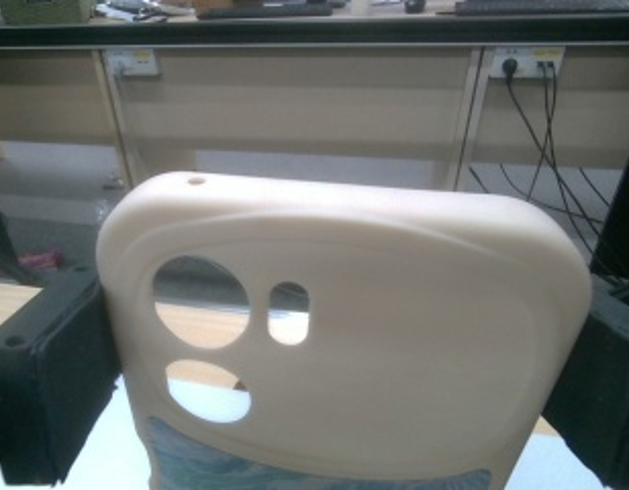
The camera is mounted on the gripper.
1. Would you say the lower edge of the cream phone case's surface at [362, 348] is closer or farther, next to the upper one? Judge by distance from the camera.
farther
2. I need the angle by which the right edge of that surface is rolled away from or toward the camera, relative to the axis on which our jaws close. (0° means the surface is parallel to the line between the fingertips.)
9 deg toward the camera
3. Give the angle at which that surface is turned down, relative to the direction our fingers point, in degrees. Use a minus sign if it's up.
3
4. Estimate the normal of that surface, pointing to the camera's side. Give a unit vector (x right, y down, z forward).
x=-0.06, y=0.35, z=-0.93
